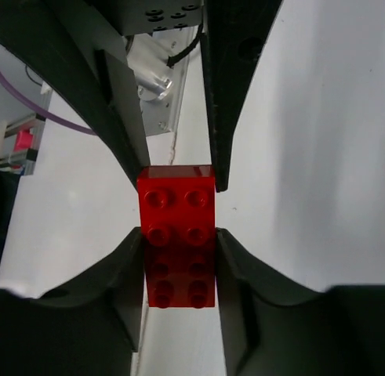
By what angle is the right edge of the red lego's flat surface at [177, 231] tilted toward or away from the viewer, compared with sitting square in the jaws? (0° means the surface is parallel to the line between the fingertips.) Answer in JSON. {"direction": "toward", "degrees": 3}
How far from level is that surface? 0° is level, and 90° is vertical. 49°.
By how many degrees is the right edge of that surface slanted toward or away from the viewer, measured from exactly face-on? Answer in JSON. {"direction": "toward", "degrees": 4}
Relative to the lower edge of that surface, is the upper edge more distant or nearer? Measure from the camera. Nearer.
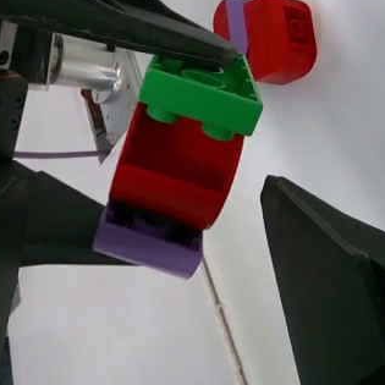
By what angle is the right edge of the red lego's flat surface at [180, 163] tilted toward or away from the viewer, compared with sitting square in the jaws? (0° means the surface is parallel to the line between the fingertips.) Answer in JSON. {"direction": "toward", "degrees": 3}
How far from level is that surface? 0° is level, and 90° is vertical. 56°.
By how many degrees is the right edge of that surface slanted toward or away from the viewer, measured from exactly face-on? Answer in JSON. {"direction": "away", "degrees": 1}
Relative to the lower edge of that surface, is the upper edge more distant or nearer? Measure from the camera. Nearer.
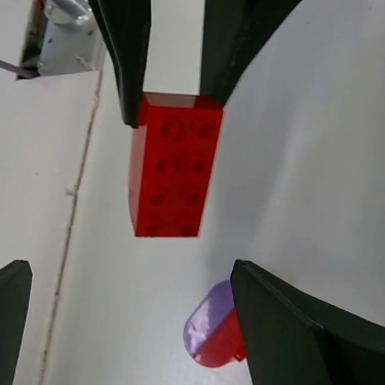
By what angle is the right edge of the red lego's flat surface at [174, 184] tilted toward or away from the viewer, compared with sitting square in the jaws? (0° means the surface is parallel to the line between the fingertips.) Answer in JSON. {"direction": "away", "degrees": 6}
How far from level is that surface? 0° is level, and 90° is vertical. 55°.
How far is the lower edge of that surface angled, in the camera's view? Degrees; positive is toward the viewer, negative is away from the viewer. -26
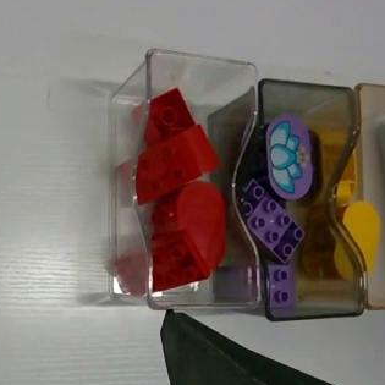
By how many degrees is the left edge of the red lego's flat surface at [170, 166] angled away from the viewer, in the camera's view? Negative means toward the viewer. -4
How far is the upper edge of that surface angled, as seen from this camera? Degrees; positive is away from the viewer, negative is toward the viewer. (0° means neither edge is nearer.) -7
